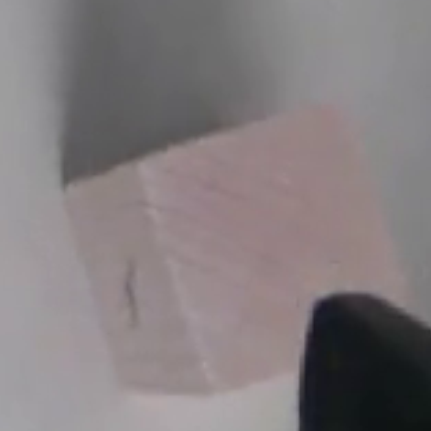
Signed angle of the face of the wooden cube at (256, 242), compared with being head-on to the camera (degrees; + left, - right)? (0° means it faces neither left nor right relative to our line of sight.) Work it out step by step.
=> Normal (right, down, forward): x=0.40, y=-0.13, z=-0.91
Result: -25
